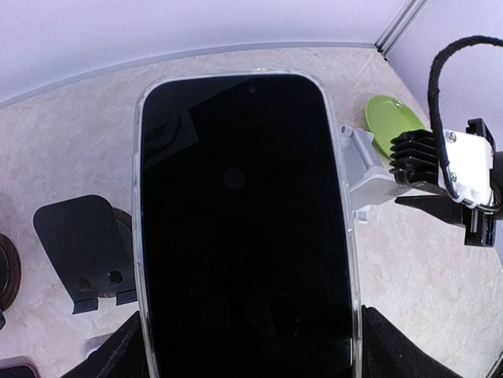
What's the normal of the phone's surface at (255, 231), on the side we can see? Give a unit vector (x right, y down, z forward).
[0.06, -0.18, -0.98]
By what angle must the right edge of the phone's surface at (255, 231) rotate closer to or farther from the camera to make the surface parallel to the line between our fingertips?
Turn it closer to the camera by 4 degrees
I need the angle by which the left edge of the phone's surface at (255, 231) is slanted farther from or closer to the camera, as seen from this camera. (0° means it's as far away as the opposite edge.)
Closer by 4 degrees
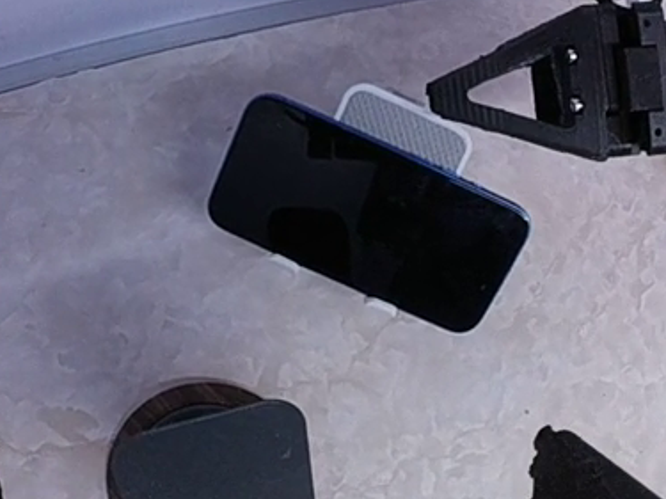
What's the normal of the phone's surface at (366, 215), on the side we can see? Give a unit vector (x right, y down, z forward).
[-0.09, 0.33, -0.94]
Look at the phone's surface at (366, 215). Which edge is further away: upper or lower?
Lower
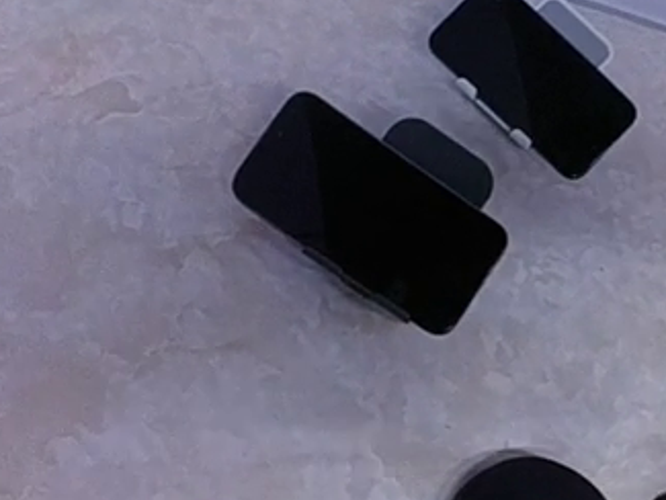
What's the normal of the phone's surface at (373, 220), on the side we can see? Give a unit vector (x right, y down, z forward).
[-0.06, -0.02, -1.00]
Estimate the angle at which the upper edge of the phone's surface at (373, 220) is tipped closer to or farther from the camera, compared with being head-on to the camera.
Farther by 3 degrees
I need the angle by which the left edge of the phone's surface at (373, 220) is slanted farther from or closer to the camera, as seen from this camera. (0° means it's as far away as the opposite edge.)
0 degrees
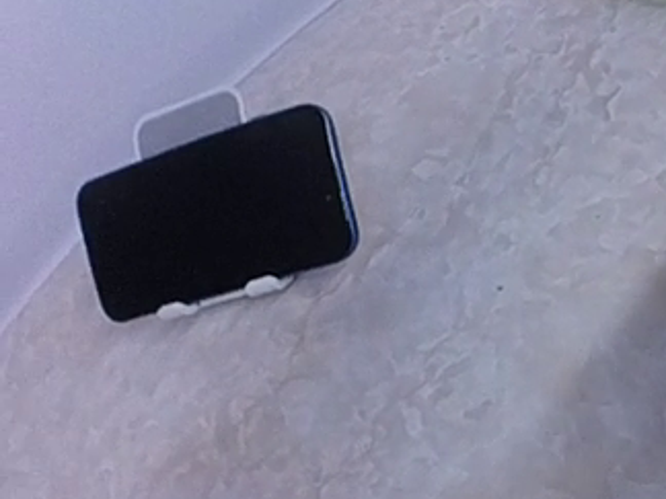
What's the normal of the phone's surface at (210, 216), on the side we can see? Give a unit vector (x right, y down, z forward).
[-0.32, 0.14, -0.94]
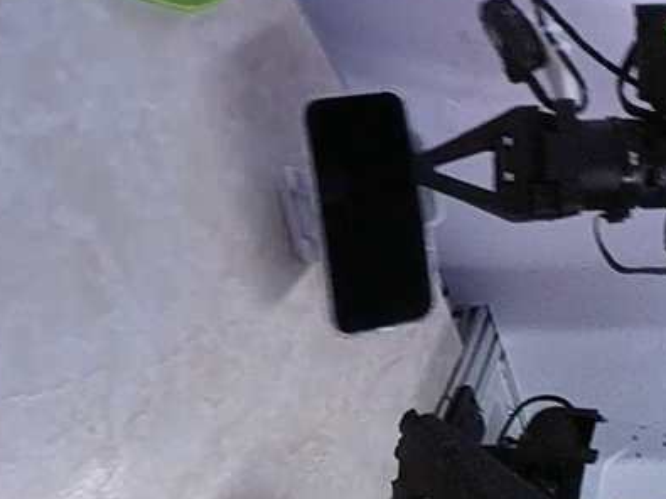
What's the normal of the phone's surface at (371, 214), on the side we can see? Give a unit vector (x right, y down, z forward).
[0.24, 0.02, -0.97]
